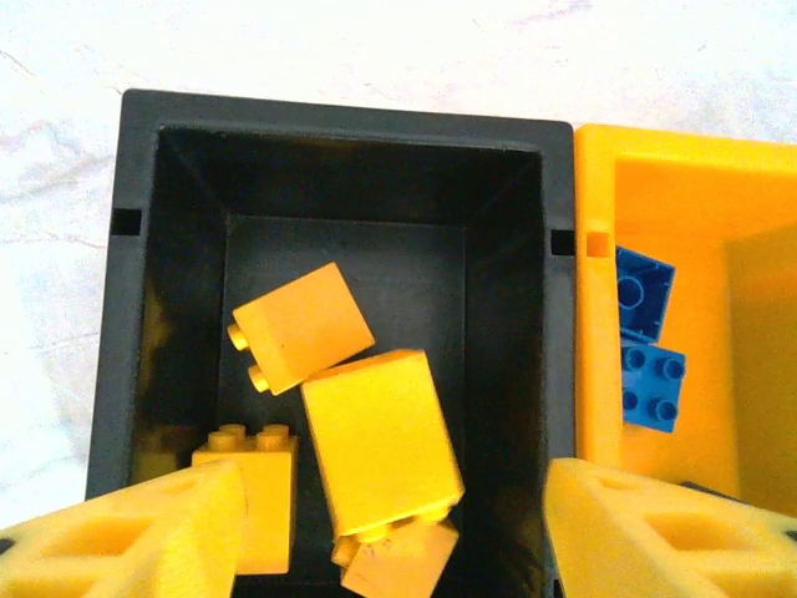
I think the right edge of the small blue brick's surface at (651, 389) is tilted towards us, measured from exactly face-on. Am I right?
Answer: No.
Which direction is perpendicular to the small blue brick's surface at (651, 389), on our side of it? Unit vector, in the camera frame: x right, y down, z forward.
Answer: x=0.12, y=-0.05, z=-0.99
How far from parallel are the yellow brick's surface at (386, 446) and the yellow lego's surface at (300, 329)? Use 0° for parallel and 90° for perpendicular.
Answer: 1°.
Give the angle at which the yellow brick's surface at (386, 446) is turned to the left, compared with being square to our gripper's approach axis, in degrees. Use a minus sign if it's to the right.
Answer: -7
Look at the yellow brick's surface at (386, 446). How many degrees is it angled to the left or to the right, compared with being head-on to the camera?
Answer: 5° to the right.
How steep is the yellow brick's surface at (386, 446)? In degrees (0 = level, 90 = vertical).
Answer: 1°.
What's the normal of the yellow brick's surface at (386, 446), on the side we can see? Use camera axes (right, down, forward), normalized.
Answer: x=0.11, y=-0.14, z=-0.98
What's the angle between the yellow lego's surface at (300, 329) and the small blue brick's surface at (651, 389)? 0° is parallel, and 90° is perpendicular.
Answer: 5°.
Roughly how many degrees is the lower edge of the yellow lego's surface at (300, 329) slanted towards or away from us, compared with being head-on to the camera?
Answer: 4° towards us.
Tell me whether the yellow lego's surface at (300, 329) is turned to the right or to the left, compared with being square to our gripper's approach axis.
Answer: To the right.
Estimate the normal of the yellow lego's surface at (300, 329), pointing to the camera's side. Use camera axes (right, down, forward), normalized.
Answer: x=0.13, y=-0.13, z=-0.98
